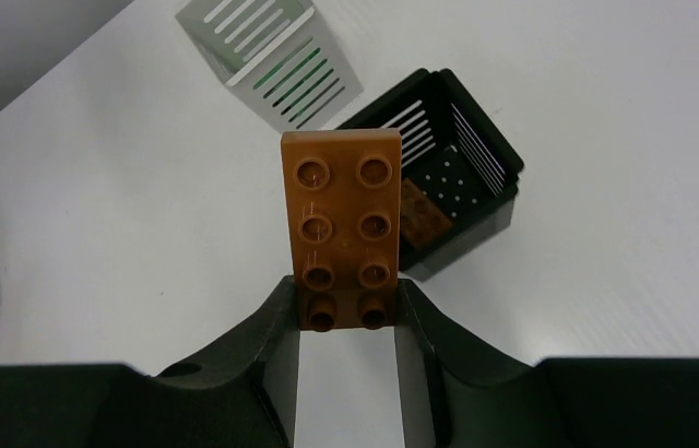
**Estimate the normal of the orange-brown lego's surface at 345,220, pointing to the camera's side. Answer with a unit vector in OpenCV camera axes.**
[0.04, 0.46, -0.89]

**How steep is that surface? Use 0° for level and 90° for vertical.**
44°

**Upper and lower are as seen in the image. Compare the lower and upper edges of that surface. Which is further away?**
Lower

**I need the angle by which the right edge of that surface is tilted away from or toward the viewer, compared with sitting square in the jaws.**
Away by 3°

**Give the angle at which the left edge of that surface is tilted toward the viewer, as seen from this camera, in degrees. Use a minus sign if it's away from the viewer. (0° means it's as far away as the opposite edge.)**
2

